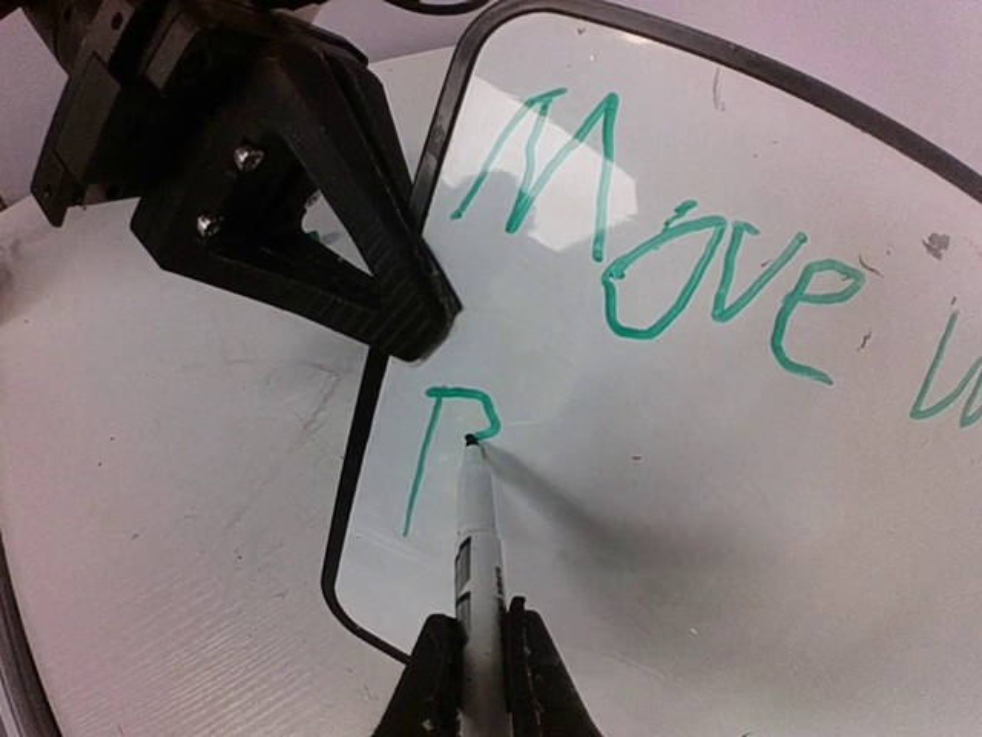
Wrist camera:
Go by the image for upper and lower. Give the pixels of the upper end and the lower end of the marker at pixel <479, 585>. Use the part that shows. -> <473, 435> and <486, 736>
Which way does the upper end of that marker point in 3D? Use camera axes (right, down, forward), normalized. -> x=-0.05, y=-0.46, z=0.89
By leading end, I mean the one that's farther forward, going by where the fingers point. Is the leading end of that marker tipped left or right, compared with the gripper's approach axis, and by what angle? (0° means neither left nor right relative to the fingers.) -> left by 2 deg
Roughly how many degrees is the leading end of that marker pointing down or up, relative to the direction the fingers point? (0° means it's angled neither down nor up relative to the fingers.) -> up by 1 deg
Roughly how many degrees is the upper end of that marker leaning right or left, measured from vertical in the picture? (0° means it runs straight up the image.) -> left by 3 deg
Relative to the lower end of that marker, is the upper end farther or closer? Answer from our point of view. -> farther
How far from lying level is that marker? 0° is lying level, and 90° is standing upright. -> 27 deg
